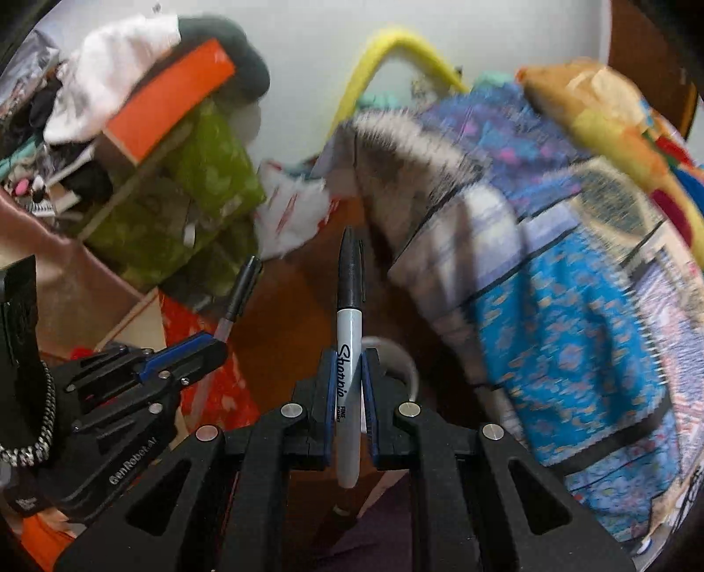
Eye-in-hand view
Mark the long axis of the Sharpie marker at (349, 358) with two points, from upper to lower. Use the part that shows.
(351, 226) and (347, 488)
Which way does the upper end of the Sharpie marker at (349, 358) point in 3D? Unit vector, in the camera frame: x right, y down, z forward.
(0.01, -0.92, 0.40)
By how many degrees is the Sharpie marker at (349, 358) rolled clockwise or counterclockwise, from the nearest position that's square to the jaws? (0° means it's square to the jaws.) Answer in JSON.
{"direction": "clockwise", "degrees": 1}
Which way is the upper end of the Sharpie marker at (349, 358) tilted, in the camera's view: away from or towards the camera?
away
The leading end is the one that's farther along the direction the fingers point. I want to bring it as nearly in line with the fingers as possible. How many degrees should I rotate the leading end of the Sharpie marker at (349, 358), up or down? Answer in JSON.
{"turn": "down", "degrees": 53}
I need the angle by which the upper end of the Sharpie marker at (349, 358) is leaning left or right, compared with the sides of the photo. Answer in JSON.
{"direction": "right", "degrees": 1}
